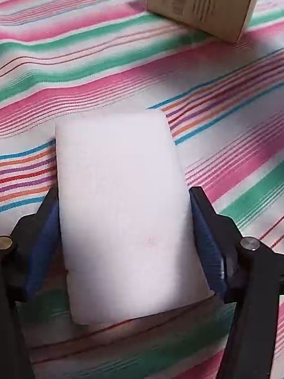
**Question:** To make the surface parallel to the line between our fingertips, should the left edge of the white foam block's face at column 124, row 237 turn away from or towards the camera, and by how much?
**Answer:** Turn it away from the camera by 5 degrees.

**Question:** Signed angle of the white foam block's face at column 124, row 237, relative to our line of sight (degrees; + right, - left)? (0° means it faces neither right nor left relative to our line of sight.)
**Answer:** 5

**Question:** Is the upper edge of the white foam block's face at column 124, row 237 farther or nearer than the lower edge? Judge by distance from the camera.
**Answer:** Farther.

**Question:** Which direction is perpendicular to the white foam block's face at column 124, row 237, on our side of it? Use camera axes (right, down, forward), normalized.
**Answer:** (0.15, -0.38, -0.91)

